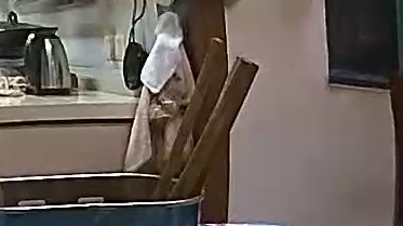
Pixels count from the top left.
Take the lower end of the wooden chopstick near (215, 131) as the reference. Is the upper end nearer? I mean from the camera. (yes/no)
No.
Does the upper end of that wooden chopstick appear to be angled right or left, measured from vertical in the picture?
Right.
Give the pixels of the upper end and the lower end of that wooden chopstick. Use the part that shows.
(249, 61) and (179, 200)
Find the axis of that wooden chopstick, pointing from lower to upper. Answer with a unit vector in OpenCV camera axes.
[0.48, -0.86, 0.19]
